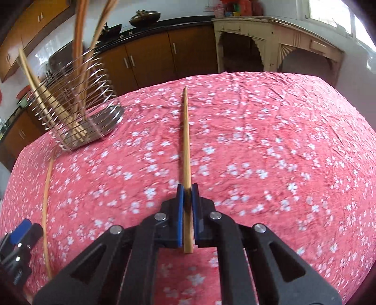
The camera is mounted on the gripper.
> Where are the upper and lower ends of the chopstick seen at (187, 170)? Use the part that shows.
(185, 86) and (189, 253)
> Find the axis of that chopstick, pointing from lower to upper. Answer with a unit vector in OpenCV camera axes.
x=-0.02, y=-0.77, z=0.63
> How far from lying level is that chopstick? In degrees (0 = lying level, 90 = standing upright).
0°
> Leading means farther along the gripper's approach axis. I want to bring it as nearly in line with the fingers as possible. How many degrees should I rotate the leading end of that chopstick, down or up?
turn it 36° down
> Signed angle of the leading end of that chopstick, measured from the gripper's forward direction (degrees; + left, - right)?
2
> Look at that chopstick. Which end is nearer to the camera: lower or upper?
lower
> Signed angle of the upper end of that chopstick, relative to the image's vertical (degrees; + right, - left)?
-1
